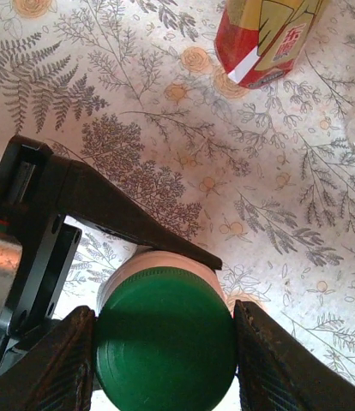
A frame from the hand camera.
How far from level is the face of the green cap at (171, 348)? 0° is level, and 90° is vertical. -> 2°
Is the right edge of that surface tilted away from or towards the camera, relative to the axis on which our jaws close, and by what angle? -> away from the camera by 4°
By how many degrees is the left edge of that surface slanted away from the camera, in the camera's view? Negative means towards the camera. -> -5
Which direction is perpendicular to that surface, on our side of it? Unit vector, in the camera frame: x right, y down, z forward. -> [0.11, -0.16, -0.98]
